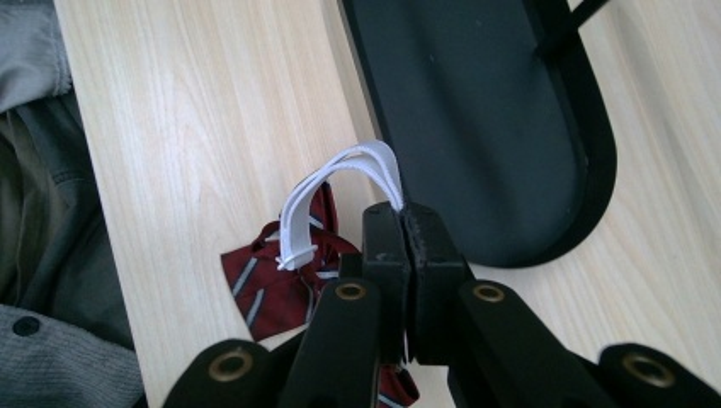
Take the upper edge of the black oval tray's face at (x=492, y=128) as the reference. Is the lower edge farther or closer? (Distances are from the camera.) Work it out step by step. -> Normal (right, down, forward): (0.06, -0.11, -0.99)
Result: closer
